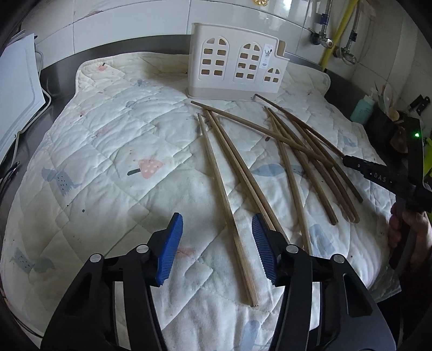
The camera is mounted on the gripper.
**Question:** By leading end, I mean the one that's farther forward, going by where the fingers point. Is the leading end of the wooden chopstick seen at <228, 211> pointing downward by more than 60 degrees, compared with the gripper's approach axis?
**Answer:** no

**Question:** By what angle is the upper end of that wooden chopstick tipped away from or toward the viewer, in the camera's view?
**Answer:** 35 degrees away from the viewer

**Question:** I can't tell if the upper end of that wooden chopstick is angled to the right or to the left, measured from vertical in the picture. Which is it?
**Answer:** to the left

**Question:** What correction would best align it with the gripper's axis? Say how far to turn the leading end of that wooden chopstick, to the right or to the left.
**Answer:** turn it 16 degrees to the right

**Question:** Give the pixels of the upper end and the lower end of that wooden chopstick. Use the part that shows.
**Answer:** <199, 114> and <256, 306>

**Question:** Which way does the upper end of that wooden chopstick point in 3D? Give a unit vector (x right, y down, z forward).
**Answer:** [-0.23, -0.78, 0.59]

